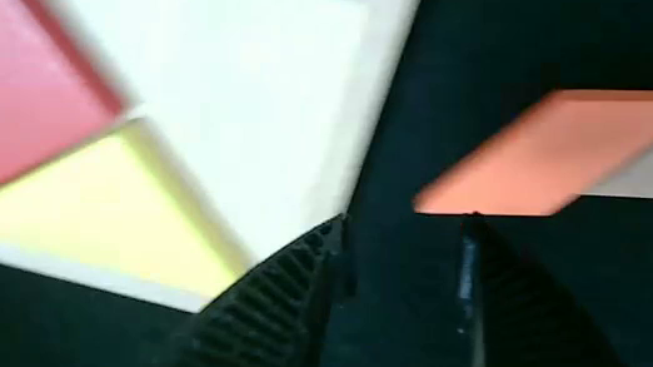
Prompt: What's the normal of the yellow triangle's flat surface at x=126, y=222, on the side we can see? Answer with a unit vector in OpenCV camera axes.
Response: x=-0.10, y=0.56, z=-0.82

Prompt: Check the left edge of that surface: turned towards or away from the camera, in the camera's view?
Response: Away from the camera.

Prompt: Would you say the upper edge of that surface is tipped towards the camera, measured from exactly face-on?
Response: Yes.

